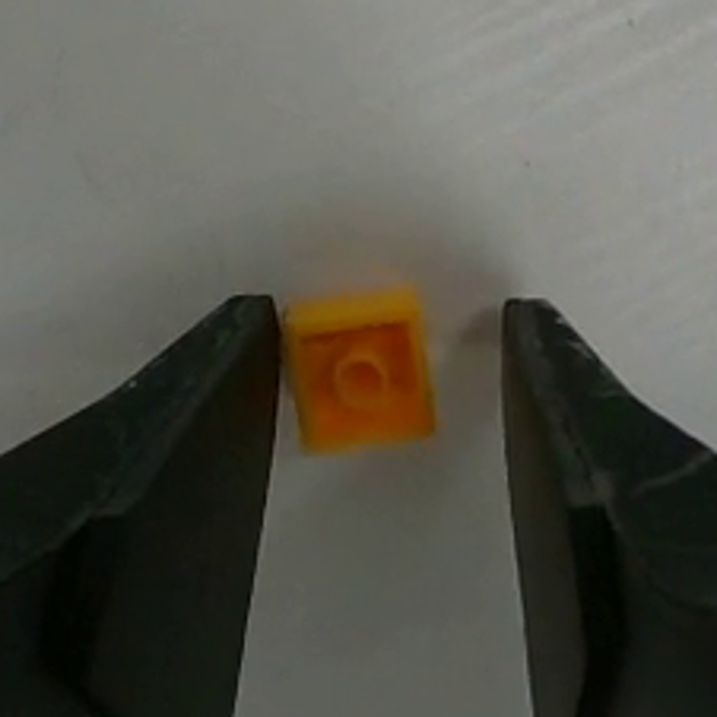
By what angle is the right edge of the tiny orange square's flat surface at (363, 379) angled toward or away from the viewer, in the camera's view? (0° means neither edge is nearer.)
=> 0 degrees
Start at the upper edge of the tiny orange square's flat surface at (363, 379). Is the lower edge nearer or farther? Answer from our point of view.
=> Farther
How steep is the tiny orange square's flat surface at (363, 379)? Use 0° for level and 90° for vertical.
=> 4 degrees
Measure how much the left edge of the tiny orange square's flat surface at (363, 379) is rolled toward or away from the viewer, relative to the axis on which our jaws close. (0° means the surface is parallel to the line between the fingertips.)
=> 4 degrees toward
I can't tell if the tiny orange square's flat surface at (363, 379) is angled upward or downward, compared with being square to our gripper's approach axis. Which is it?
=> Up
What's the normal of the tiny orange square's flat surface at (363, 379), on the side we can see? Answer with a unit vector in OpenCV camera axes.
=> [-0.01, 0.24, -0.97]
